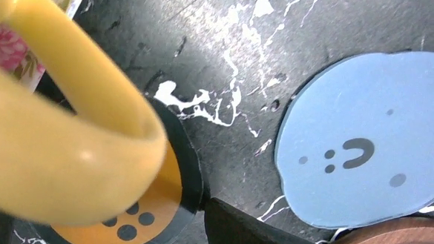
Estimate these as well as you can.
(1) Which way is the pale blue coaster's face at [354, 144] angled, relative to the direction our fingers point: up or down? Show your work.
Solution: Normal (right, down, forward): (0.29, 0.33, -0.90)
Fingers: (-0.21, -0.68, 0.70)
Result: up
